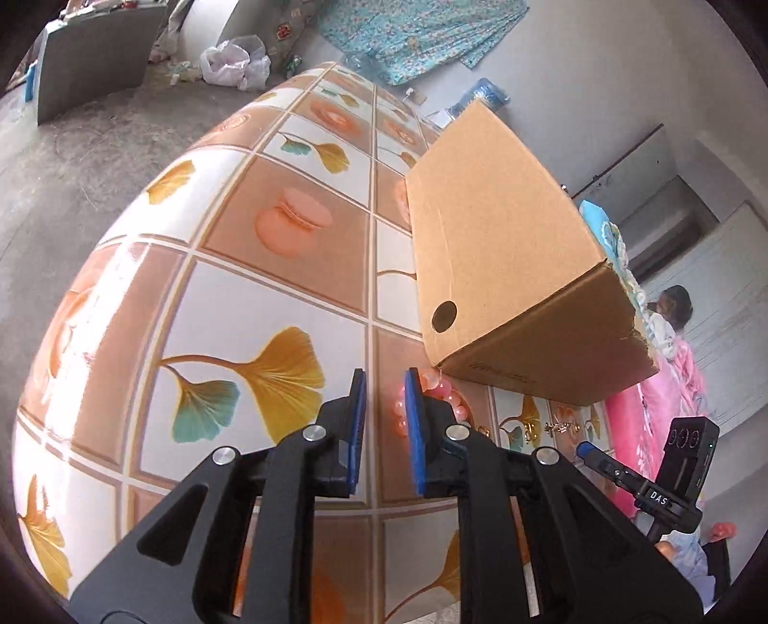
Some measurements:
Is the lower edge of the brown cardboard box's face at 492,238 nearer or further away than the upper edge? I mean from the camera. nearer
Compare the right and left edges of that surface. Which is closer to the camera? right
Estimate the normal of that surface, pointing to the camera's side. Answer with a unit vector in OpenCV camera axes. x=-0.86, y=-0.23, z=-0.46
